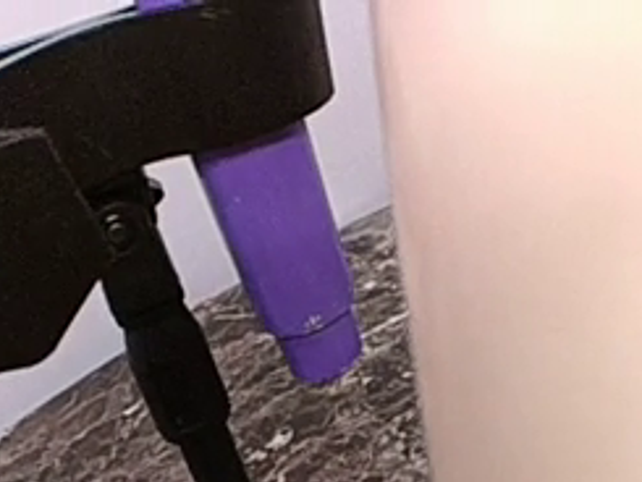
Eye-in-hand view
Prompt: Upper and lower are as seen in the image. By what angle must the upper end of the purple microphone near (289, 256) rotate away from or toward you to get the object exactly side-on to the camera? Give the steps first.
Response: Ends: upper (244, 136); lower (336, 376)
Axis, lower to upper (right, down, forward): (-0.31, -0.84, -0.45)
Result: Turn it 27 degrees away from me

